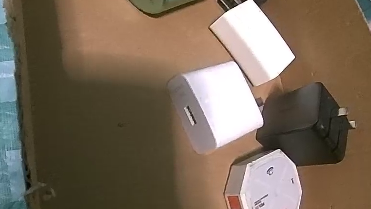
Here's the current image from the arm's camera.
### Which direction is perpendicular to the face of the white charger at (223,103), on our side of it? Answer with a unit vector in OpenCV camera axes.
[0.49, -0.33, -0.81]

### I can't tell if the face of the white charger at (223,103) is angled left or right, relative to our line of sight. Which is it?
right

